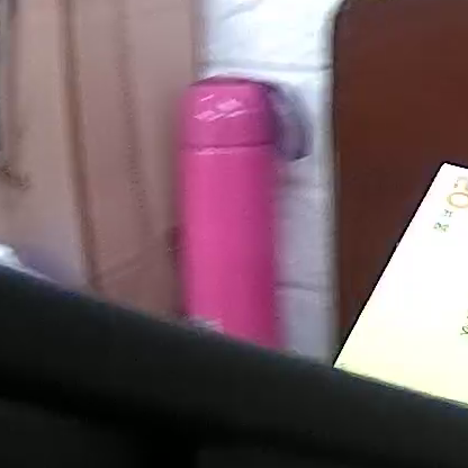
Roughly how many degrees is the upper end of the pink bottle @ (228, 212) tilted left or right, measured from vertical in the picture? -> 1° left
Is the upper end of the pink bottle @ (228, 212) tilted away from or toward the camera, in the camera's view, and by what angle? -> 11° toward
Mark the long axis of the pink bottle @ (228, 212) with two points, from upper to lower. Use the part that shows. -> (228, 77) and (232, 348)
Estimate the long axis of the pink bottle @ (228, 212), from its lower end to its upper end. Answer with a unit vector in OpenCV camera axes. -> [-0.02, -0.98, -0.21]
